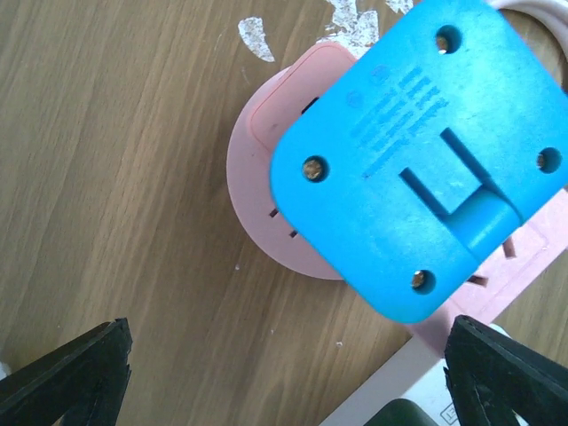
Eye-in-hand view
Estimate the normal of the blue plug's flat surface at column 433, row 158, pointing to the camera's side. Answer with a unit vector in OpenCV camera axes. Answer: [0.00, 0.05, -1.00]
